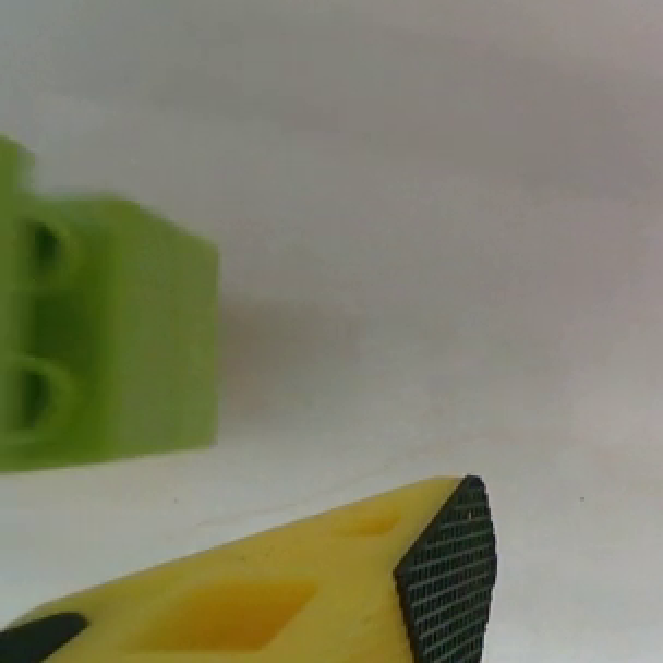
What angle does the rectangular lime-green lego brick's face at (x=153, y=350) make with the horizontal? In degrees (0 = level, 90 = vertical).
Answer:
87°
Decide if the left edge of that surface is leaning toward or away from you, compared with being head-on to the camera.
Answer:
Toward me
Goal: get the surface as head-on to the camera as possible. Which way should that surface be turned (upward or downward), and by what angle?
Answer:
Turn it 5° downward
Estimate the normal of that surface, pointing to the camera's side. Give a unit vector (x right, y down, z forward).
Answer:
(0.99, -0.03, -0.12)
